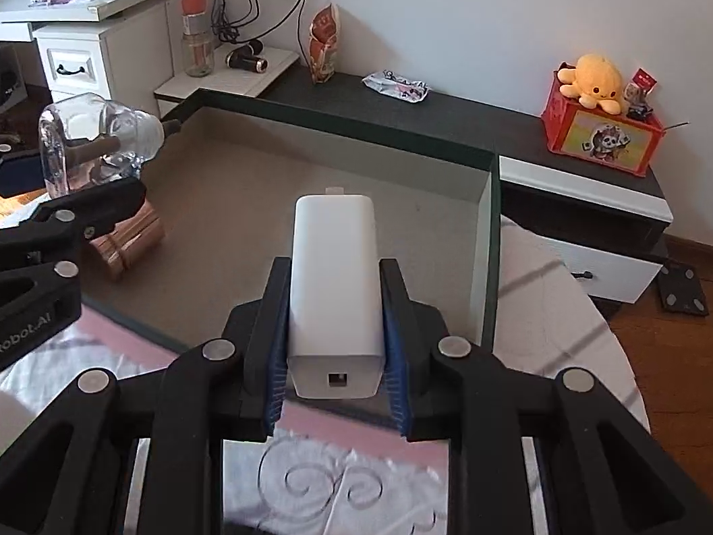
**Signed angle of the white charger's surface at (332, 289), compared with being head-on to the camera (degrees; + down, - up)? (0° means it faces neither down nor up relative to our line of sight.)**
-31

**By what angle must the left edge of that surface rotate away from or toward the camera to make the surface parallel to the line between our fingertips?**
Turn it toward the camera by 4°.

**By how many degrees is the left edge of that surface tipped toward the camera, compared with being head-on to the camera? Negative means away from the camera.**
-4

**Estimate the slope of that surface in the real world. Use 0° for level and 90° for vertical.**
8°.

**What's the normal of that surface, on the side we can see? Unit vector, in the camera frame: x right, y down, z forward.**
(-0.02, -0.55, -0.83)

